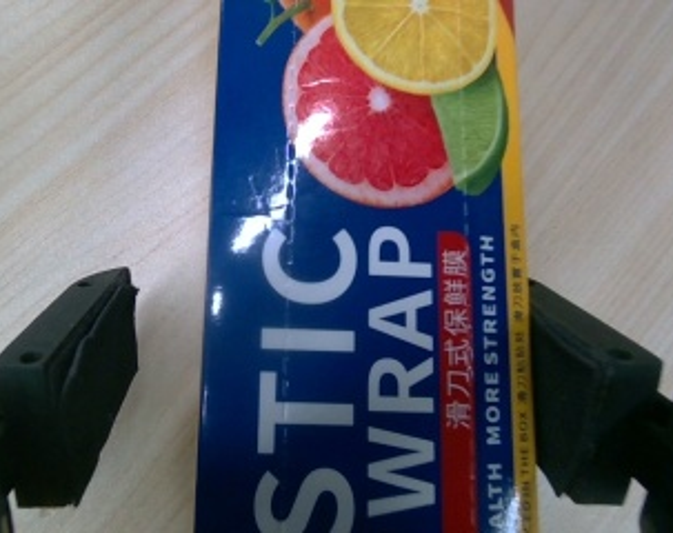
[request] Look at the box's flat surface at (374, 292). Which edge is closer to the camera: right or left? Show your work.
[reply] Normal (right, down, forward): x=0.22, y=-0.16, z=-0.96
Result: left
